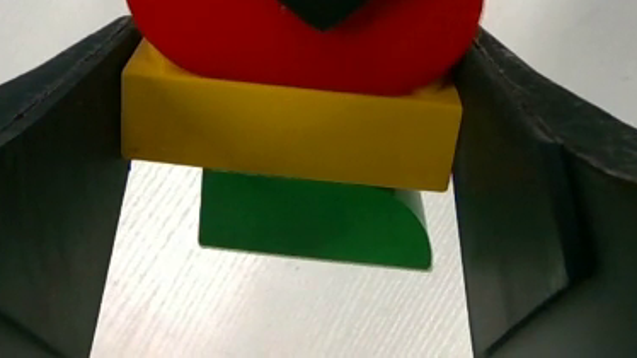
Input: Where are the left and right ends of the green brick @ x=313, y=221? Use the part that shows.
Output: x=197, y=208 and x=431, y=234
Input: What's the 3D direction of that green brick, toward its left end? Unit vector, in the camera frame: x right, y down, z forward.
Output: x=-0.99, y=-0.10, z=0.02
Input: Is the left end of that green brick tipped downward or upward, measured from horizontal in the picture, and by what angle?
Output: 6° up
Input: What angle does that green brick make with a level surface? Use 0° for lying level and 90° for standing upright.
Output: 10°
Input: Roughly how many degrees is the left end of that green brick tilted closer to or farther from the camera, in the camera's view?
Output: 1° farther
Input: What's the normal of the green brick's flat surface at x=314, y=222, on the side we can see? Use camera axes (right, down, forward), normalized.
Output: x=-0.05, y=0.31, z=-0.95
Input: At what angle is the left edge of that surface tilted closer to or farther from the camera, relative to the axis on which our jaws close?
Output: 3° farther
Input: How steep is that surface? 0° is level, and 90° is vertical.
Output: 17°
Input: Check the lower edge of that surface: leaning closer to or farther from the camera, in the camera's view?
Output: farther
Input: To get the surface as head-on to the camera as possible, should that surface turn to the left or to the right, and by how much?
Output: turn it 3° right
